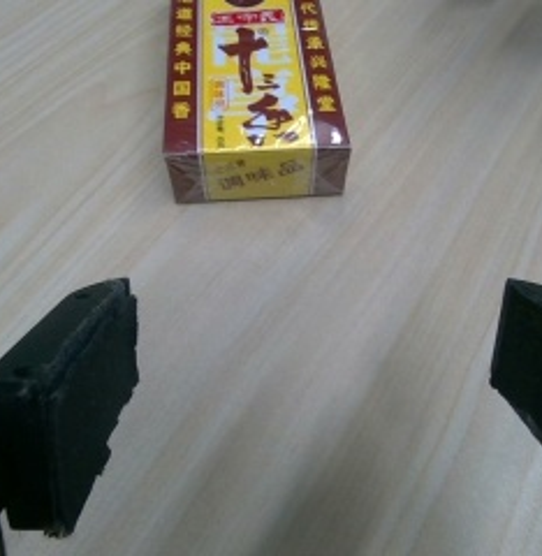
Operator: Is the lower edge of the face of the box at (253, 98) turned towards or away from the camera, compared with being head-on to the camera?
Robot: Towards the camera.
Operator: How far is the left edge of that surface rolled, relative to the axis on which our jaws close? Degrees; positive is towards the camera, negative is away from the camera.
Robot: 0
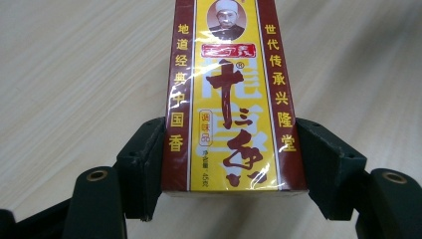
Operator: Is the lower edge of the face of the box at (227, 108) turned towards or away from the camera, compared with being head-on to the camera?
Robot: Towards the camera.
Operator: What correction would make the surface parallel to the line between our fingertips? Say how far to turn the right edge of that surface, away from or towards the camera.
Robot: Turn it away from the camera by 1°.
